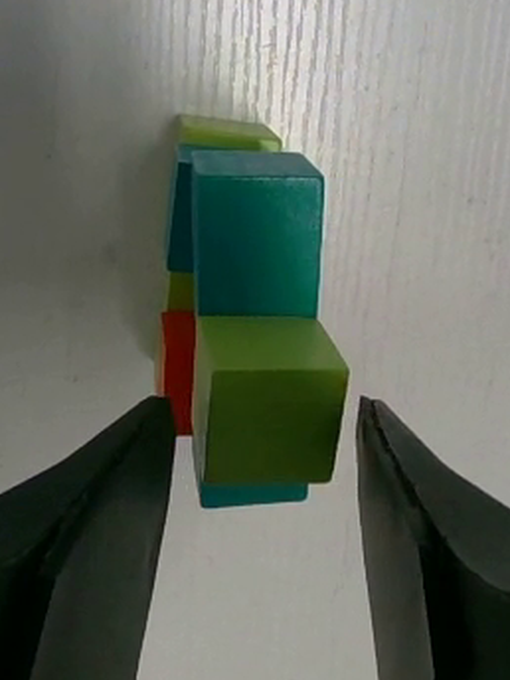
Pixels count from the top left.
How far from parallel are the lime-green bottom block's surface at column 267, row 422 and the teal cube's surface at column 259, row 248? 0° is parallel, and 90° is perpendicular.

3 deg

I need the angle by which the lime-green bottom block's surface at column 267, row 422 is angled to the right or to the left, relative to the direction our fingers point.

12 deg right

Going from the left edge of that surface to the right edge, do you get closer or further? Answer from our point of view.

Further

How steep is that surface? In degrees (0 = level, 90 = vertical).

2 deg

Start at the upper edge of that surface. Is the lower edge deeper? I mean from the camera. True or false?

True

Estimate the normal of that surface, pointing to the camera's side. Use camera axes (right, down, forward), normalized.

[0.13, 0.39, -0.91]

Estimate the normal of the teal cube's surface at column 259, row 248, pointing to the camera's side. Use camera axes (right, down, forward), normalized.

[0.15, 0.35, -0.93]

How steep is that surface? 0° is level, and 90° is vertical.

4 deg

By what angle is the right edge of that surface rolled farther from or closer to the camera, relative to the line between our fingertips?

12 deg farther

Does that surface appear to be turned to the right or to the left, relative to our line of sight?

Right

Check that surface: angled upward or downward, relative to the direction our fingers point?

Up

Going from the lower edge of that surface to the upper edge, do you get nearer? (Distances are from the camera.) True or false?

True

